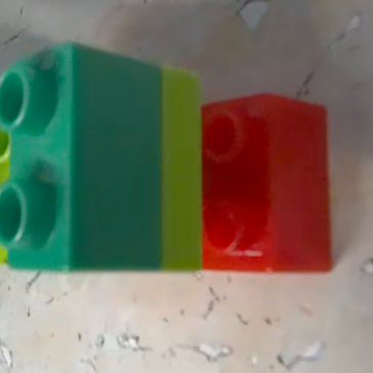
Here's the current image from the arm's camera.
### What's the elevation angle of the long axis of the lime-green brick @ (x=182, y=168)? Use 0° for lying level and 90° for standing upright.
2°

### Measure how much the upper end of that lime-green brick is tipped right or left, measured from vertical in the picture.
0°

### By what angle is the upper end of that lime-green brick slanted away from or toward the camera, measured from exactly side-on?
away from the camera by 4°

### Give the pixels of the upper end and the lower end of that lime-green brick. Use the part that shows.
(x=181, y=67) and (x=182, y=269)

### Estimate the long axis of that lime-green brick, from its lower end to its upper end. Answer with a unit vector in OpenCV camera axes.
(0.00, -1.00, 0.05)

